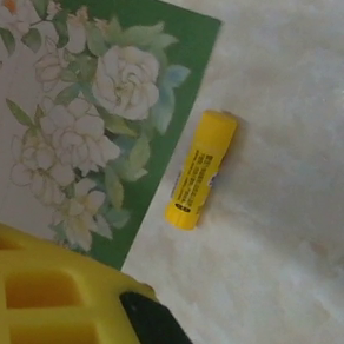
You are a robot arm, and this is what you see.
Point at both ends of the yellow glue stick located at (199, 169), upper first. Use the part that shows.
(222, 112) and (176, 226)
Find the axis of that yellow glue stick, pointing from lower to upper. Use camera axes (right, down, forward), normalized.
x=0.35, y=-0.88, z=-0.34
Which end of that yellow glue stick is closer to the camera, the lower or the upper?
The upper end.
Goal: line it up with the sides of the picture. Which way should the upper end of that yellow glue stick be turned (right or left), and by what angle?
Turn it left by 22 deg.
